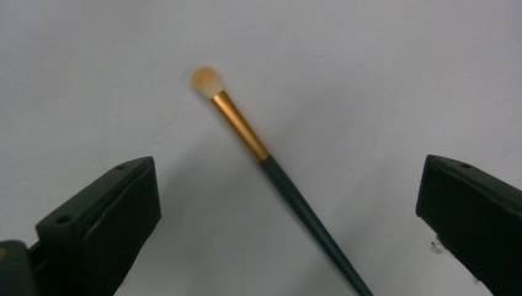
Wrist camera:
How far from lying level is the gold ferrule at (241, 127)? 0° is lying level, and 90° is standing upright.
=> 6°
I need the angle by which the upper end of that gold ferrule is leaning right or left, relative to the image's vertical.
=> left by 37°
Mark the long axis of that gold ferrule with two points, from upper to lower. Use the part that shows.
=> (216, 94) and (265, 158)
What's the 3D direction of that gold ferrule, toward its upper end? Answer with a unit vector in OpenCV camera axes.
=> (-0.58, -0.78, -0.23)
